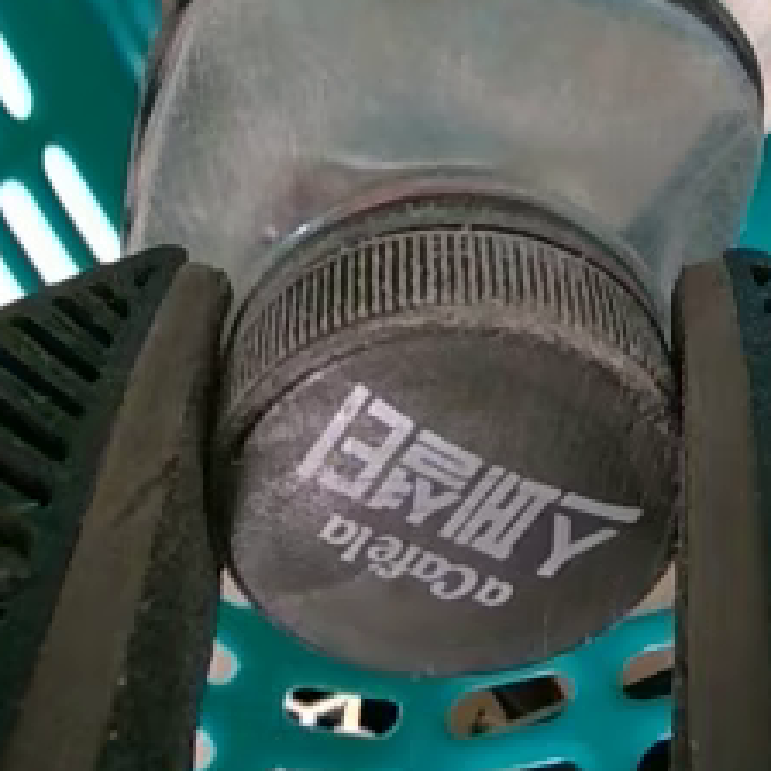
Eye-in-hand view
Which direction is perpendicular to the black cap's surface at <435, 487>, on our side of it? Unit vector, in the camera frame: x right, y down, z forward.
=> [-0.02, 0.55, -0.84]
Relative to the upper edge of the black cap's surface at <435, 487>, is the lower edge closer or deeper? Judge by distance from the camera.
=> Deeper.
